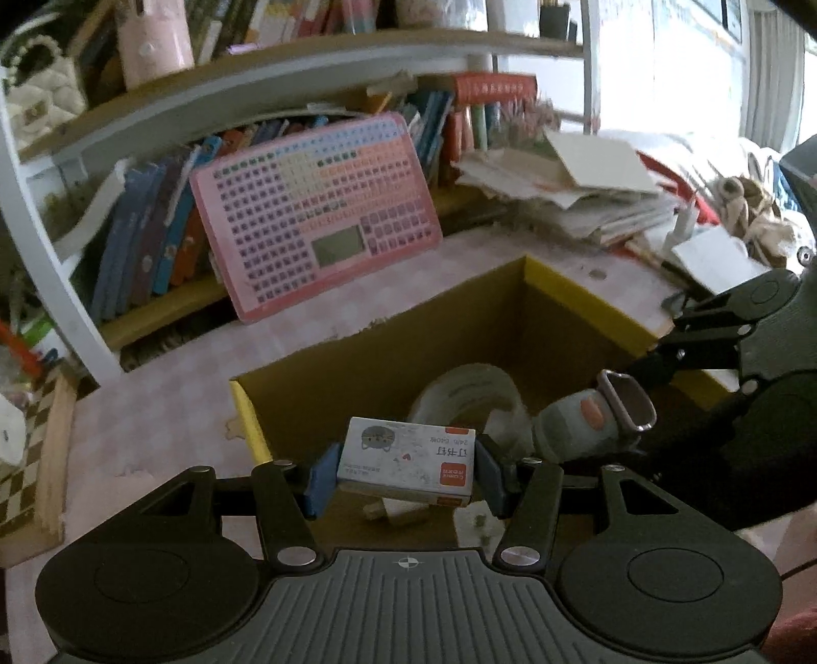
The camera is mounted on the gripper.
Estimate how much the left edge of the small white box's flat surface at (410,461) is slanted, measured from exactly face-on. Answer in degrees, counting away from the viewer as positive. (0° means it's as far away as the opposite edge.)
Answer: 1
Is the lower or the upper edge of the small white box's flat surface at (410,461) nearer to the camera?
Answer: lower
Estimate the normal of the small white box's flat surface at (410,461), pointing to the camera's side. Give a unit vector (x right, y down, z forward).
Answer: x=-0.03, y=-0.69, z=-0.72
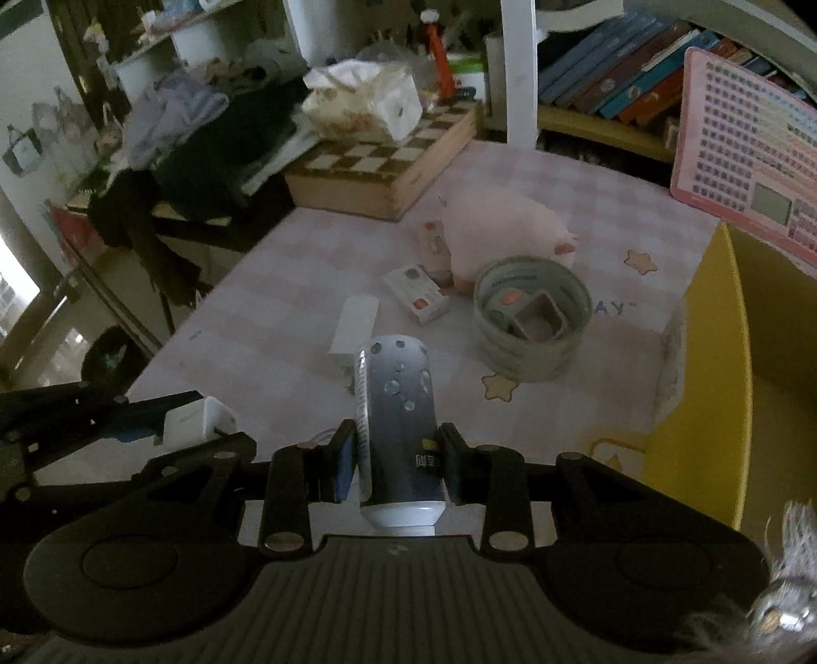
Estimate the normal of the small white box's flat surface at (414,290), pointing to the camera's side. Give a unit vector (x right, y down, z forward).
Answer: x=-0.11, y=-0.61, z=-0.78
